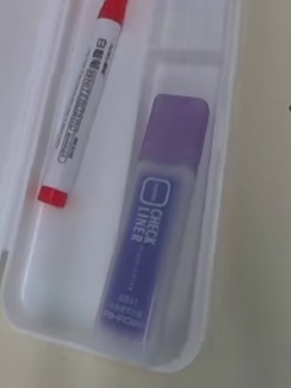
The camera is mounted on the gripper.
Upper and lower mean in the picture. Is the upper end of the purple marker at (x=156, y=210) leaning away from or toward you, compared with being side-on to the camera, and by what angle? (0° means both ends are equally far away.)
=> away from me by 5 degrees
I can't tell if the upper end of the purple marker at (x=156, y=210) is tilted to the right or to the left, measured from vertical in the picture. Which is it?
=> to the right
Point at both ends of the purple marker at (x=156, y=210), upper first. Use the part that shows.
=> (x=185, y=95) and (x=125, y=335)
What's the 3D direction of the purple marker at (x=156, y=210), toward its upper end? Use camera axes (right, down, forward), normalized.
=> [0.26, -0.96, 0.10]
